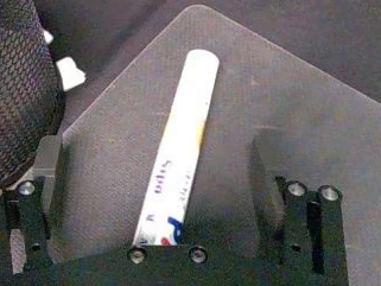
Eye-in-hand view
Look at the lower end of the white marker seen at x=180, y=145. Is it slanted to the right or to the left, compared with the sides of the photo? Left.
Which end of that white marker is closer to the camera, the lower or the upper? Lower.
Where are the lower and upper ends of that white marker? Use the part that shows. x=153, y=251 and x=205, y=50
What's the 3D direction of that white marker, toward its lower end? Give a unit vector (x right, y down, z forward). [-0.23, 0.87, -0.43]
